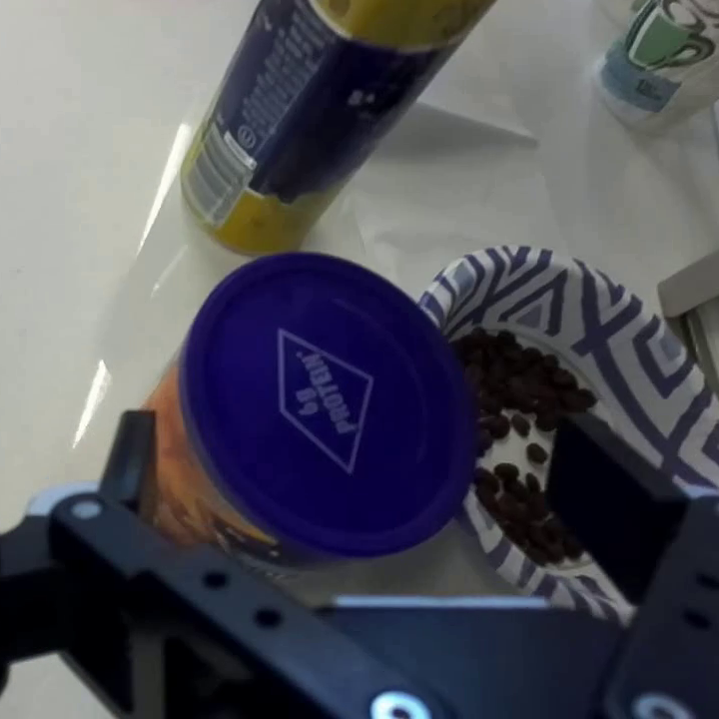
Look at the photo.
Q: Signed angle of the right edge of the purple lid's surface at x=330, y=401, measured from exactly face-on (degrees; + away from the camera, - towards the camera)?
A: 30
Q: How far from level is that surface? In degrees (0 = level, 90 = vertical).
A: 1 deg
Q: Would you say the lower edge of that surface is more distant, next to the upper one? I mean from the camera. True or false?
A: false
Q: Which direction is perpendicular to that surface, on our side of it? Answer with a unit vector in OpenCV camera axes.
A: x=0.49, y=-0.43, z=-0.76
